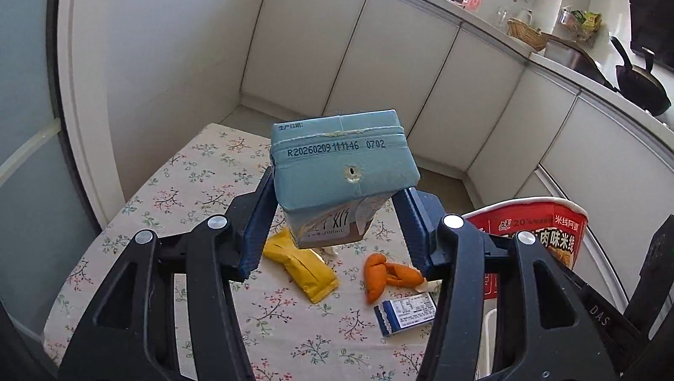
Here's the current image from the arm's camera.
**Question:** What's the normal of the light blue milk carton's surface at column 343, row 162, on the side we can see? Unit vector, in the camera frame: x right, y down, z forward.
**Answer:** x=0.08, y=-0.27, z=-0.96

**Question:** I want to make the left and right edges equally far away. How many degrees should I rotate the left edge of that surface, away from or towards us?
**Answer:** Turn it away from us by 6 degrees.

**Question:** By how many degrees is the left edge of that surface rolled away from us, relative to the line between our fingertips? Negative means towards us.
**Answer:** -4

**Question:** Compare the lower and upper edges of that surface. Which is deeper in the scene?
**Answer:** Upper.

